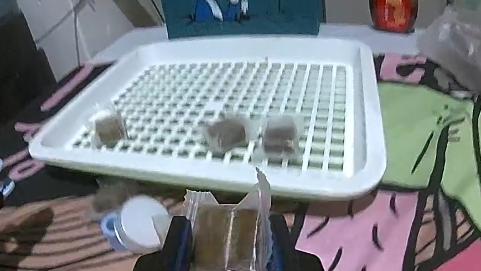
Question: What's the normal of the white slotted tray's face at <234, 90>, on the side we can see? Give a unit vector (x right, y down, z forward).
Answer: (-0.13, -0.80, -0.58)

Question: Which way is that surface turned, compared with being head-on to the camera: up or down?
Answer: Up

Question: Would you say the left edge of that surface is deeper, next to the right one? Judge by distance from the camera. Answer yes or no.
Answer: Yes

